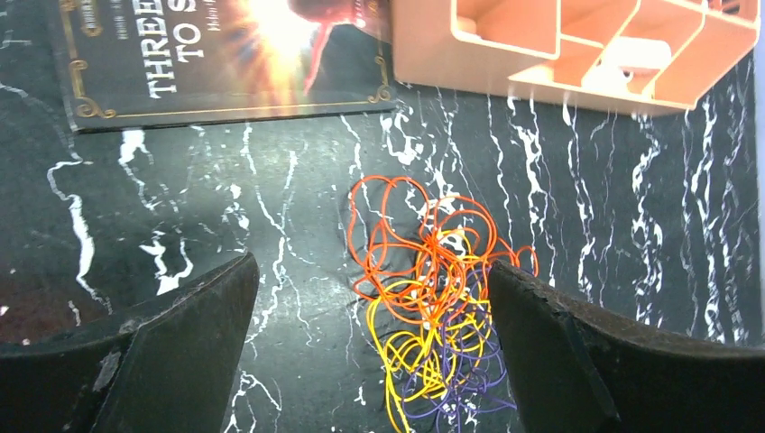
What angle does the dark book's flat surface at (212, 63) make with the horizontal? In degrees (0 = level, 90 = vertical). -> 2 deg.
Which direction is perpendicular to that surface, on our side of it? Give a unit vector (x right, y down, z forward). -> [0.41, 0.07, -0.91]
